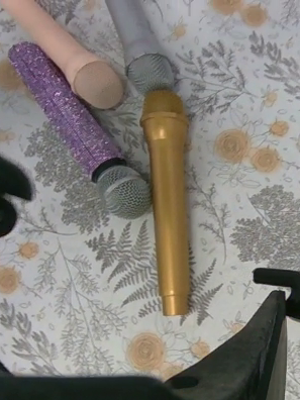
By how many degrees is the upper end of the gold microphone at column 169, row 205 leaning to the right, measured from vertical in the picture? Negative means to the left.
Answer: -3
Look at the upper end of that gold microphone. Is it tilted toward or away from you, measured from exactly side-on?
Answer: Away
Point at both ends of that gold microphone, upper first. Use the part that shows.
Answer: column 162, row 90 and column 176, row 315
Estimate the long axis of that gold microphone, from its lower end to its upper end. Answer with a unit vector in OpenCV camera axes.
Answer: x=-0.04, y=-0.98, z=0.21
